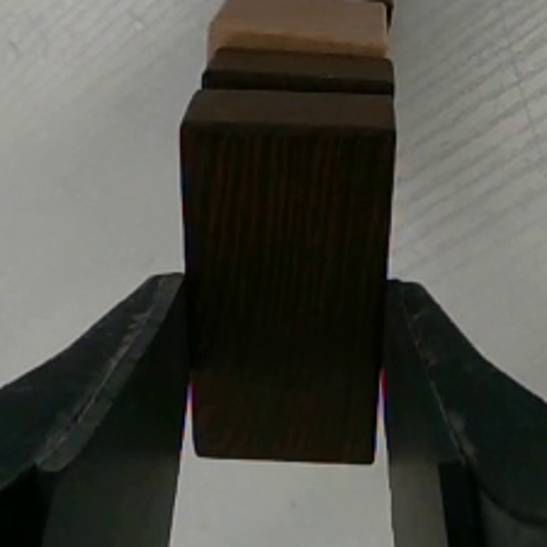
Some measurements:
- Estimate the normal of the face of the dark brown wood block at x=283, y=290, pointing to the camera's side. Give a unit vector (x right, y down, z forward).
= (-0.09, 0.48, -0.87)
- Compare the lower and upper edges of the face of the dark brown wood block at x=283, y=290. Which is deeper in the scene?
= Lower
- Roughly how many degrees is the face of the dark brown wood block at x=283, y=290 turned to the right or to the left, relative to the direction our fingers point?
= 2° left
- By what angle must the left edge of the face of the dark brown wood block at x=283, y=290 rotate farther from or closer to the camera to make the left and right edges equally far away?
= Turn it 5° closer to the camera
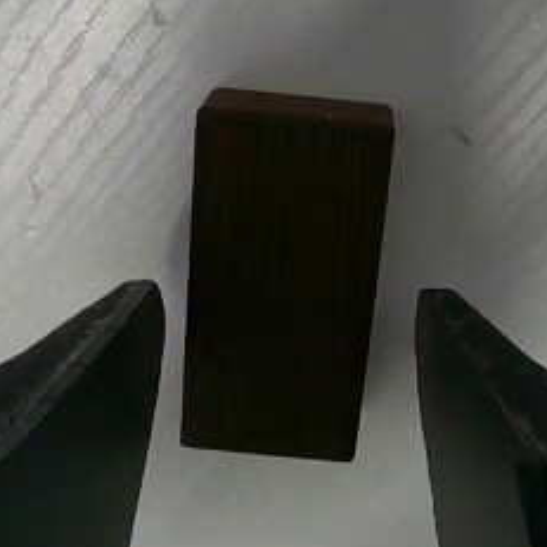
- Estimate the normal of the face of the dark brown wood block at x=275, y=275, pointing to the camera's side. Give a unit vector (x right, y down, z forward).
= (-0.09, 0.36, -0.93)
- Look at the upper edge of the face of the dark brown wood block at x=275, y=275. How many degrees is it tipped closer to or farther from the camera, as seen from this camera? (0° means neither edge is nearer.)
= 22° closer
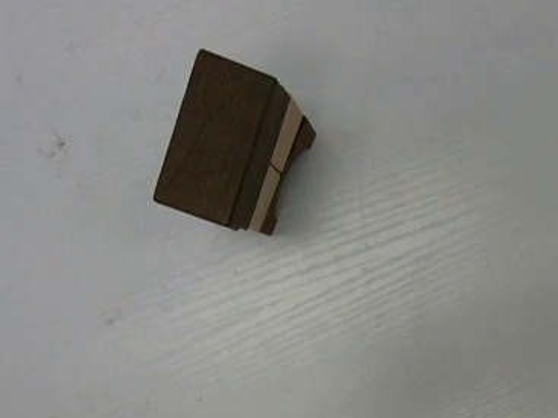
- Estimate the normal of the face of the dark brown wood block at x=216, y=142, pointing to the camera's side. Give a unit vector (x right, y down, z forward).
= (-0.19, -0.16, -0.97)
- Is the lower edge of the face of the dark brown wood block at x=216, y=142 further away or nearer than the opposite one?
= Nearer
